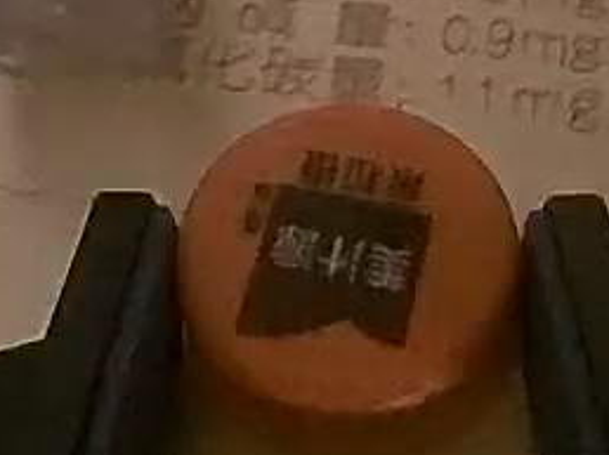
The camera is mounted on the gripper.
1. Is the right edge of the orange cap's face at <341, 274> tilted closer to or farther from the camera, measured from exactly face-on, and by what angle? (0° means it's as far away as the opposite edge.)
2° closer
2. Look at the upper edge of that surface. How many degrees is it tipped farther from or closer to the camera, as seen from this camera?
23° farther
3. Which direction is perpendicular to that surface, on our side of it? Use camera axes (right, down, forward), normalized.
[-0.05, -0.41, -0.91]
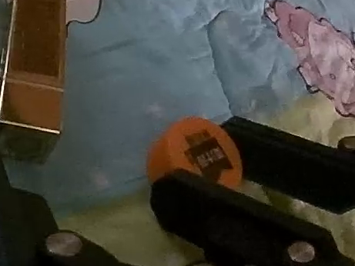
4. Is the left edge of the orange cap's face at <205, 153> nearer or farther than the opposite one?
nearer
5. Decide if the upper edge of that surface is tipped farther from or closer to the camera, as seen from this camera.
farther
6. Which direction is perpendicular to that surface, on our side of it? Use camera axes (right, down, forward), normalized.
[0.53, -0.49, -0.69]
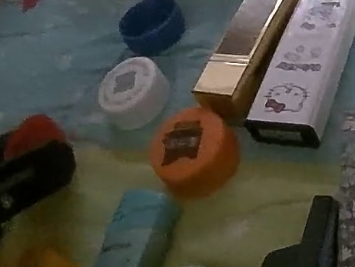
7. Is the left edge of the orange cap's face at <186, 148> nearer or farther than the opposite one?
farther
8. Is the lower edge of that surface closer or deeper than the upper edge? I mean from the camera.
closer
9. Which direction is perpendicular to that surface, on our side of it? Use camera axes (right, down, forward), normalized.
[-0.49, -0.51, -0.71]
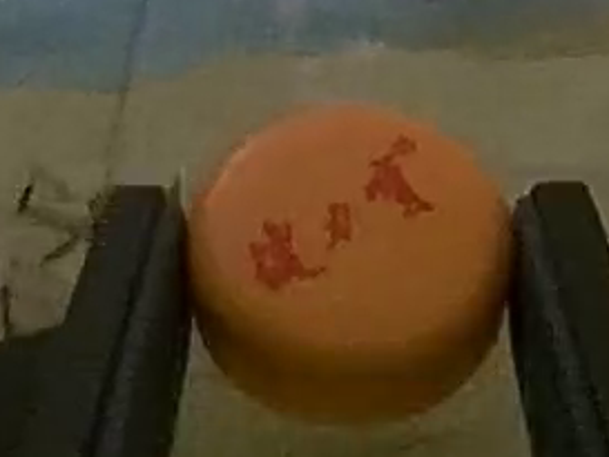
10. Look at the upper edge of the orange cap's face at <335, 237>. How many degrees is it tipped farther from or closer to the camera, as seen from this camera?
31° farther
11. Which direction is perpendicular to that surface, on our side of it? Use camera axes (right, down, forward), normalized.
[-0.04, -0.52, -0.86]
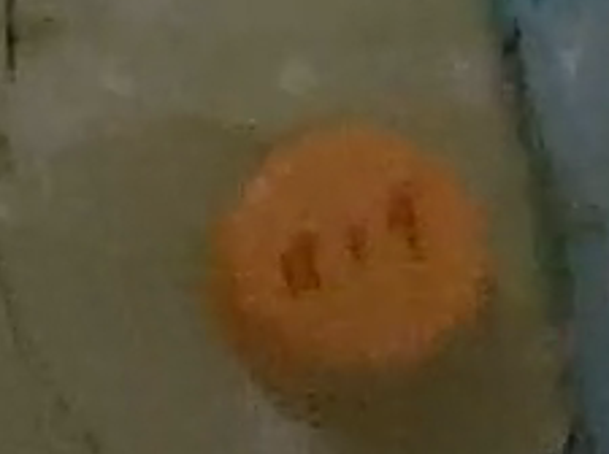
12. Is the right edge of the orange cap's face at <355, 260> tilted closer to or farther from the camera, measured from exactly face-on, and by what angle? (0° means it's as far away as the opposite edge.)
13° farther
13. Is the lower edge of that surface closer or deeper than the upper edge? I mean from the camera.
closer
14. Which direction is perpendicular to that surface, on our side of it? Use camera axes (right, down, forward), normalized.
[0.18, -0.37, -0.91]
